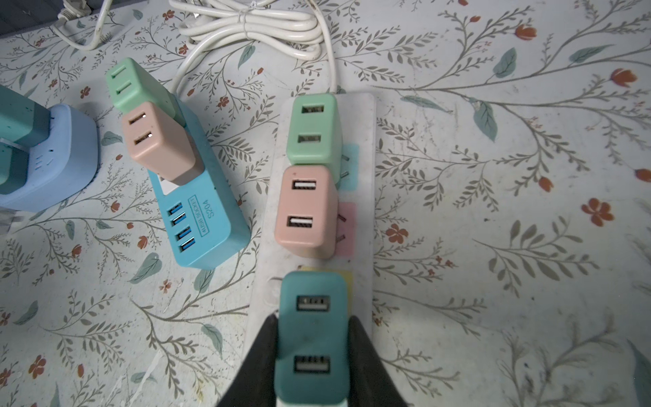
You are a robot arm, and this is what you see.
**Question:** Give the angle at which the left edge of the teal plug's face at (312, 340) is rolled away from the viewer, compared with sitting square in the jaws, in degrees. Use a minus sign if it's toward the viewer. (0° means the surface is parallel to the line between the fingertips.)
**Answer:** 2

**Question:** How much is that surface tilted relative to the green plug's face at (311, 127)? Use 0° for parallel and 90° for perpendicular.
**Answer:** 5 degrees

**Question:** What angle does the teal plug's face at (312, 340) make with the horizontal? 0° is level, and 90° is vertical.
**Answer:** 11 degrees

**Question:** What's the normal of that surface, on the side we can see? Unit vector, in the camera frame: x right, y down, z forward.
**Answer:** x=0.02, y=-0.36, z=-0.93

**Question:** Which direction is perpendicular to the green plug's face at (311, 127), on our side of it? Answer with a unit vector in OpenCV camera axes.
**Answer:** x=-0.03, y=-0.30, z=-0.96

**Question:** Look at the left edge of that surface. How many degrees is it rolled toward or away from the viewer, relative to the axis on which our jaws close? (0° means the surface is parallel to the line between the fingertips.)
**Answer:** Away from the viewer by 5 degrees

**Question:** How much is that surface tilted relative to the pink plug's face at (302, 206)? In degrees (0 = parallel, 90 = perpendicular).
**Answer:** 2 degrees

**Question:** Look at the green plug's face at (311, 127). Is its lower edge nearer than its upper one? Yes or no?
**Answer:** Yes

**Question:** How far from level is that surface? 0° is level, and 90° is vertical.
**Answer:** 7 degrees

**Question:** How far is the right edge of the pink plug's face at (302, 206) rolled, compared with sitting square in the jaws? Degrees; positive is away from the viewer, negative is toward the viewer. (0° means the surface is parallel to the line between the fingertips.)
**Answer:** -6

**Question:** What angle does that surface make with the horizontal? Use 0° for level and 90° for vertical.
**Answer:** 6 degrees

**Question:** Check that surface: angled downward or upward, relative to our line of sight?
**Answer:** Upward

